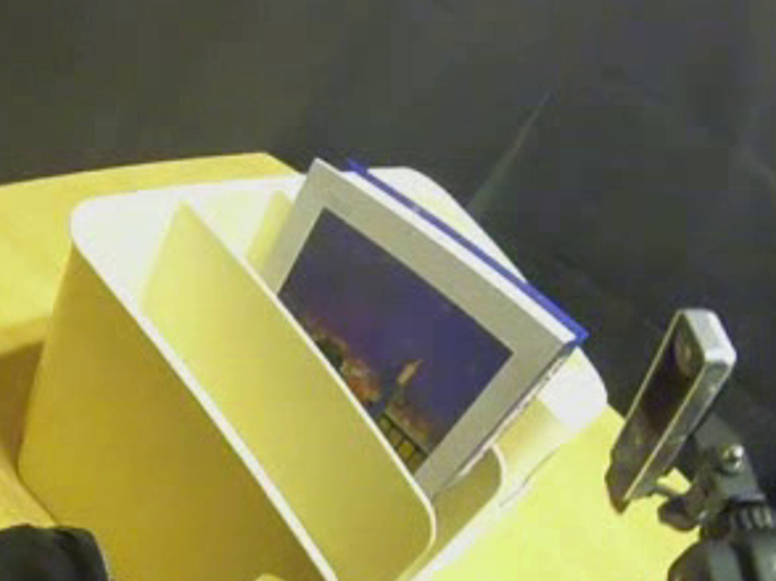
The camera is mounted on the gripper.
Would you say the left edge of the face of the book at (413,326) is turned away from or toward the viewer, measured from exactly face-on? away
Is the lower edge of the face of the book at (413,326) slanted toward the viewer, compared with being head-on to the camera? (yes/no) no
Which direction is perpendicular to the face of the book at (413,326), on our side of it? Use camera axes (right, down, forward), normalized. [-0.51, 0.10, -0.85]
